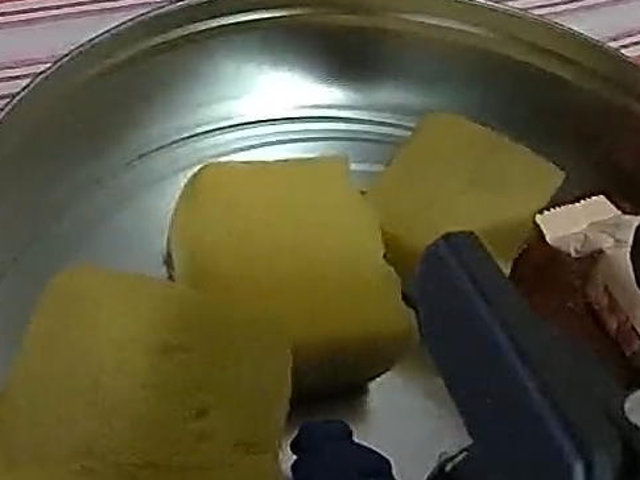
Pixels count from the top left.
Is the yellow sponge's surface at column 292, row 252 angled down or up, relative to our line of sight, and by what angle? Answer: Up by 40 deg
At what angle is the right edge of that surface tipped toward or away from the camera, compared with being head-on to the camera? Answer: Away from the camera by 16 deg
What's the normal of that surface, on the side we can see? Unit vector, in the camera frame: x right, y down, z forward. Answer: x=0.23, y=-0.64, z=-0.73
